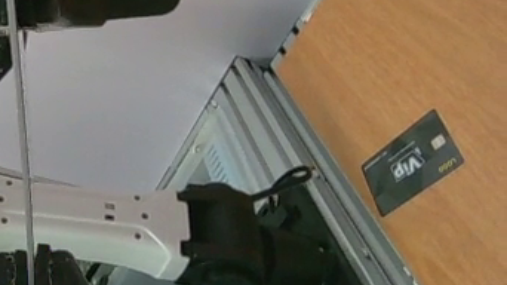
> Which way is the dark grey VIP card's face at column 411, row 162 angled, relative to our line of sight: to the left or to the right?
left
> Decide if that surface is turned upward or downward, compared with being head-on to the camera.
up
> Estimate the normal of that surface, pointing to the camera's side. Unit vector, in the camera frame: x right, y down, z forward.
[-0.82, -0.23, -0.53]
